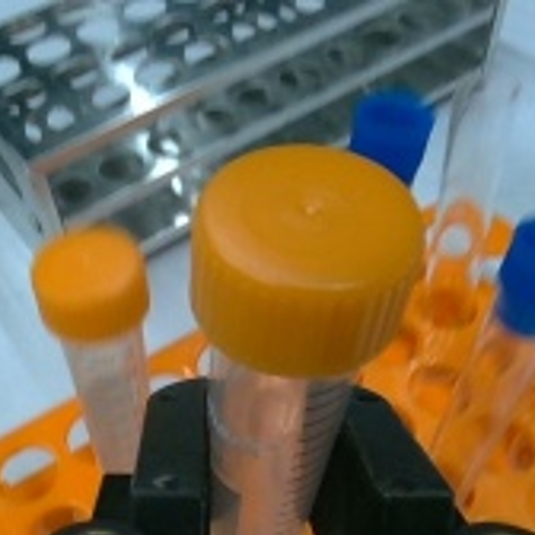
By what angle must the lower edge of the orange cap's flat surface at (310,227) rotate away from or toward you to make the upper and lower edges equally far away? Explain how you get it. Normal (right, down, forward): [0.07, -0.67, -0.74]
Result: Turn it 45° away from me.
